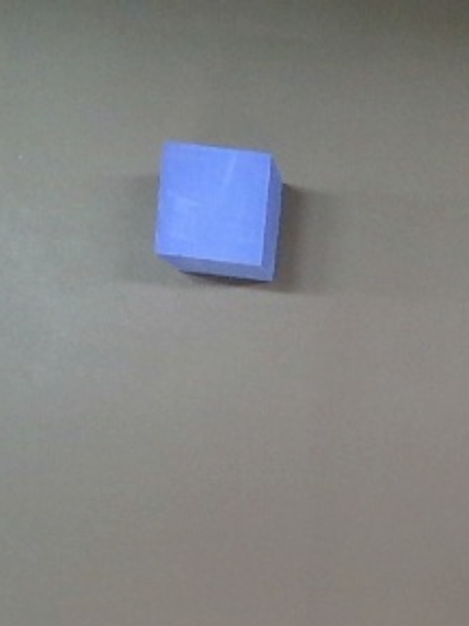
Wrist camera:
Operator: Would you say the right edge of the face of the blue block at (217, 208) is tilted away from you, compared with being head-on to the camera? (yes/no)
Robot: no
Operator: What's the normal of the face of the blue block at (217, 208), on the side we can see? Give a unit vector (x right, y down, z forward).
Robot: x=-0.14, y=-0.03, z=-0.99
